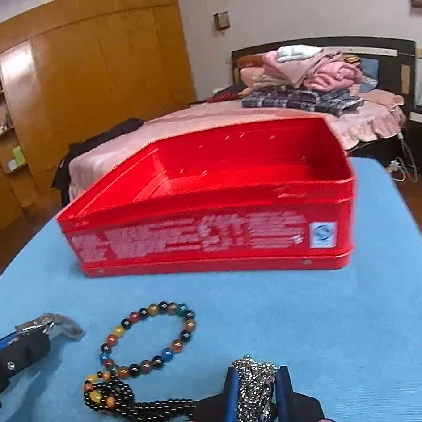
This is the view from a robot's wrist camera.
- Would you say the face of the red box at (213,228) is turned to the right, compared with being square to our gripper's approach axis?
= nope
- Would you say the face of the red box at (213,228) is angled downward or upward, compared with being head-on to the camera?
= down
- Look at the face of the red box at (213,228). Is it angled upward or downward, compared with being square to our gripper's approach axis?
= down
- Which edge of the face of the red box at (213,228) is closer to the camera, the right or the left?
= right
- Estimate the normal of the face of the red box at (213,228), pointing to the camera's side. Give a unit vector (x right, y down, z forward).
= (-0.25, 0.48, -0.84)
